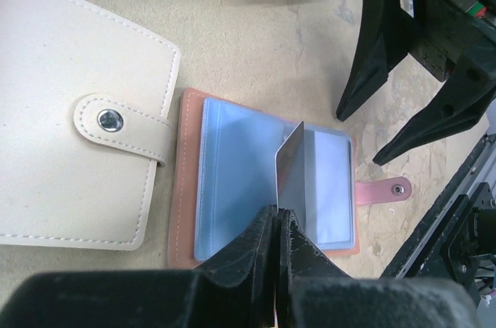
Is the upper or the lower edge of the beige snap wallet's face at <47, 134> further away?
Upper.
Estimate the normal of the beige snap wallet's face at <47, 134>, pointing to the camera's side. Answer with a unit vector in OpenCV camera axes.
x=0.49, y=-0.17, z=-0.85
